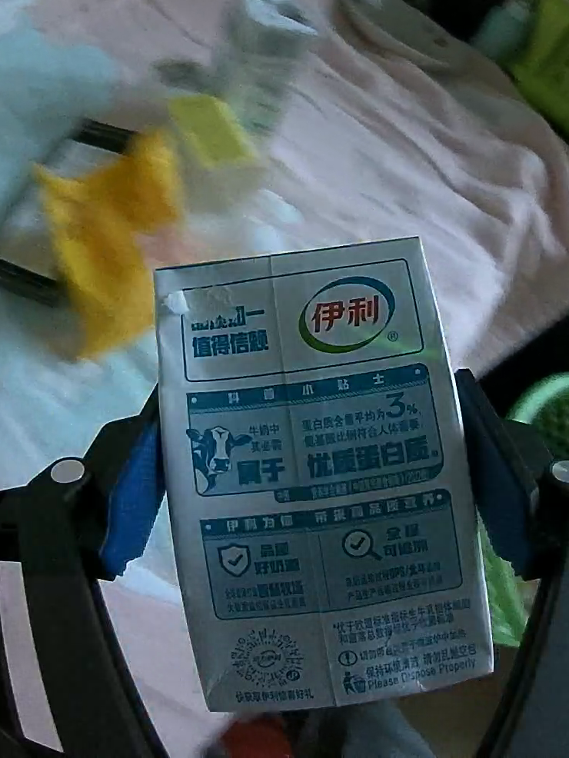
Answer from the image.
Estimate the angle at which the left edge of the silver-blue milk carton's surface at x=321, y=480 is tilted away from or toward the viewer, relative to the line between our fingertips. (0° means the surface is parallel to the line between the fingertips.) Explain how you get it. Normal (right, down, forward): [-0.06, -0.16, -0.98]
Line between the fingertips: [1.00, 0.01, -0.06]
Result: Away from the viewer by 1 deg.
